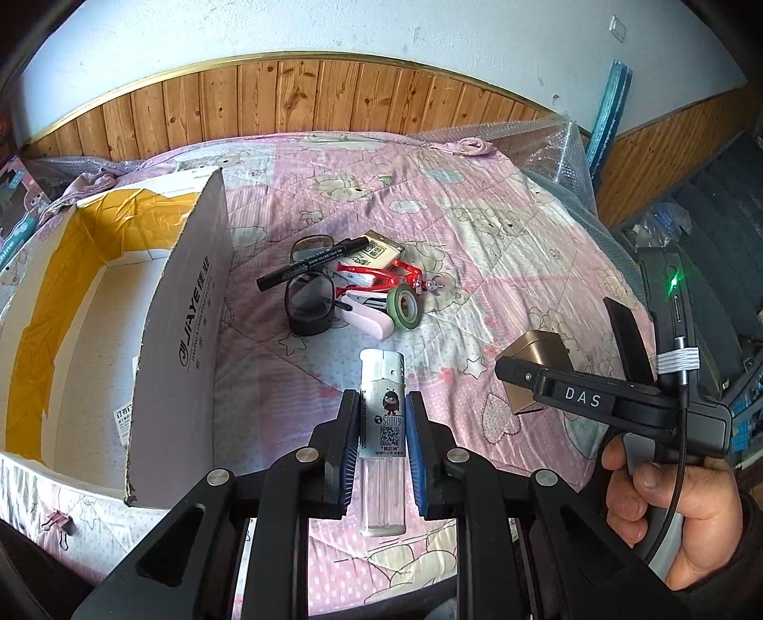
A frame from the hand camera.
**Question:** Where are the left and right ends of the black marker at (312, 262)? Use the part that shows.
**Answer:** (258, 287) and (367, 239)

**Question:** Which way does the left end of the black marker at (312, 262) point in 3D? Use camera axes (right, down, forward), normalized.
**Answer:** [-0.75, 0.43, -0.50]

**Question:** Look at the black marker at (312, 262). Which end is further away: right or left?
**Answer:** Right.

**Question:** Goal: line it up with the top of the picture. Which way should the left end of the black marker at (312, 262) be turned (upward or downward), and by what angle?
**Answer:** Turn it up by 24°.

